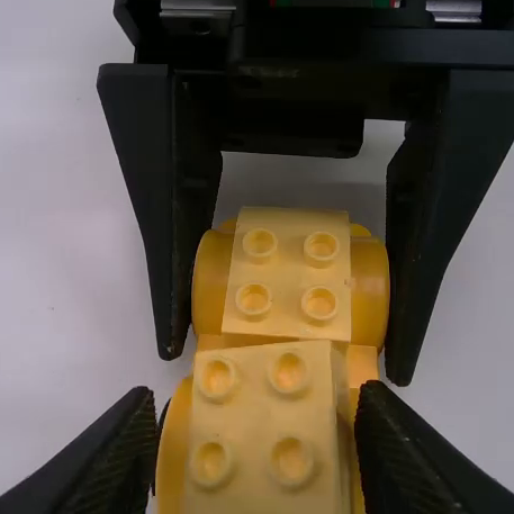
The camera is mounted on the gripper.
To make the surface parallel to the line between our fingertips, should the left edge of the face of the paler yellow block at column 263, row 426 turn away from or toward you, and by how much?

turn it toward me by 6°

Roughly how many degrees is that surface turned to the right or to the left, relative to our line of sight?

to the left by 5°

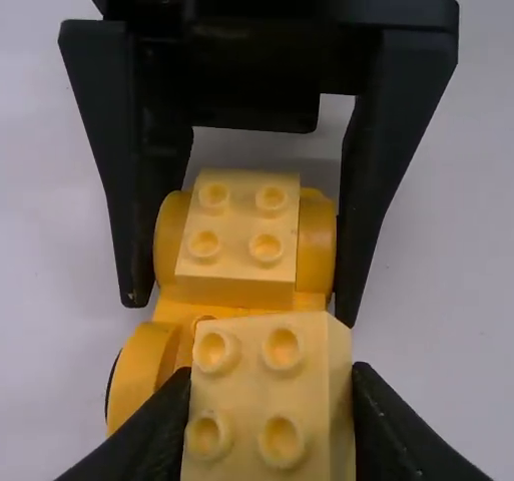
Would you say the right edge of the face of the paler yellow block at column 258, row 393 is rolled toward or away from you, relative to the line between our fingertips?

toward me

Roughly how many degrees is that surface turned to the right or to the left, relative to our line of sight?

to the left by 11°

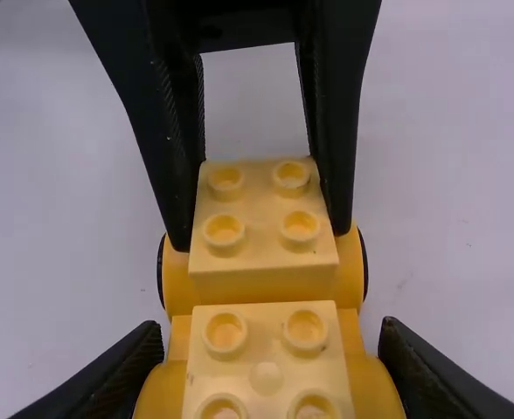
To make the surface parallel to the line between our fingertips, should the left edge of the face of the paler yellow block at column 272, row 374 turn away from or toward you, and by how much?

turn it toward me by 3°

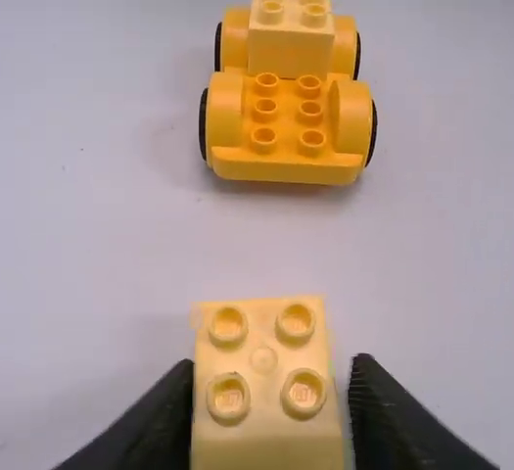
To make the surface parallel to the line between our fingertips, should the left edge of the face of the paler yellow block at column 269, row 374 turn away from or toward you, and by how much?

turn it away from me by 2°

